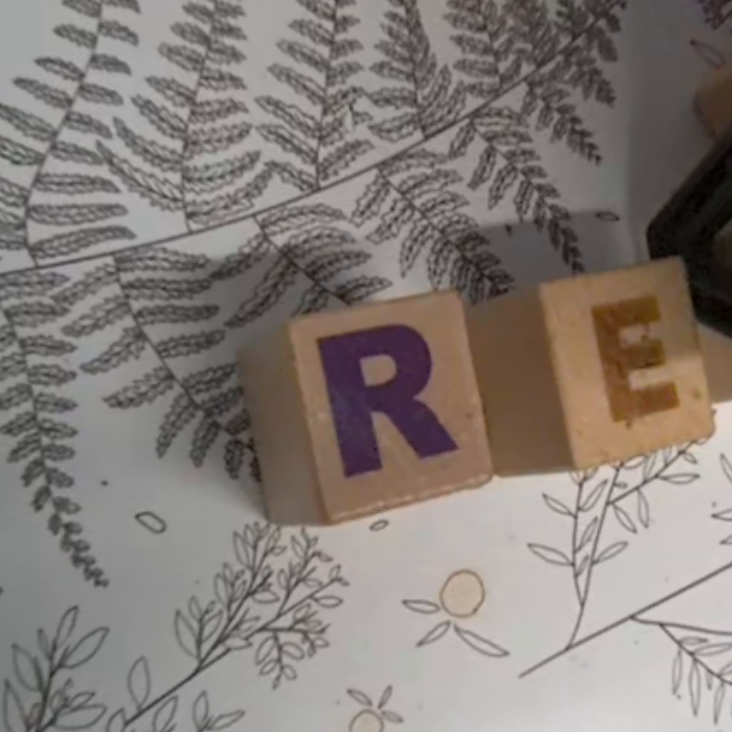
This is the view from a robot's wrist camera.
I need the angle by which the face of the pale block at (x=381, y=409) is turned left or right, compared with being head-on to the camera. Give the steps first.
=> Normal (right, down, forward): x=0.36, y=-0.11, z=-0.93
Result: Right by 22 deg
